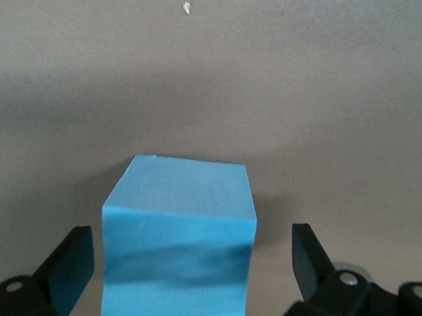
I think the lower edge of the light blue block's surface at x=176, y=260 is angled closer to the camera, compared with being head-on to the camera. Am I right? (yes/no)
No

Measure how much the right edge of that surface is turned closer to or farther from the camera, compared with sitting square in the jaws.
2 degrees farther from the camera

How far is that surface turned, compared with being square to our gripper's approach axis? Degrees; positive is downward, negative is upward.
3

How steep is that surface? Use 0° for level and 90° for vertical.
2 degrees

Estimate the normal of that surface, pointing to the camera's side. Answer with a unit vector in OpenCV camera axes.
(0.03, 0.31, -0.95)

